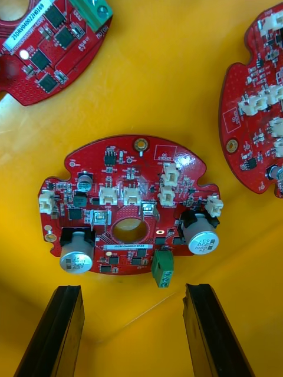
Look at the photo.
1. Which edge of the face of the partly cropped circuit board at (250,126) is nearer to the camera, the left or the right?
left
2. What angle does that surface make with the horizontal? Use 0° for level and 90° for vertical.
6°
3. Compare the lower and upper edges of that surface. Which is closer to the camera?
upper
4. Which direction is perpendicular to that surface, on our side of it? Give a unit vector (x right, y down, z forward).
(0.24, 0.37, -0.90)
